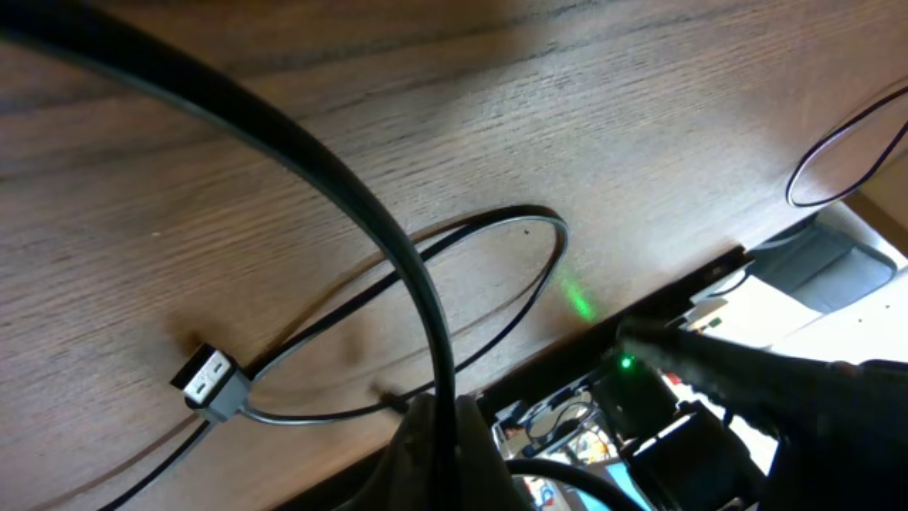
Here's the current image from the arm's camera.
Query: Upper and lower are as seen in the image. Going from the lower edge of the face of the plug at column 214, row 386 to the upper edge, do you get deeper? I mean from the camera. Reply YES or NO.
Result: NO
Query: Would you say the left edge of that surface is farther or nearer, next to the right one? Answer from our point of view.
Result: Nearer
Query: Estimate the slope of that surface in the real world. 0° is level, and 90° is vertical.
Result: 23°
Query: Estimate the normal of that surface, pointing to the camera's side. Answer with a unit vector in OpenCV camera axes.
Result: [0.78, 0.48, -0.40]
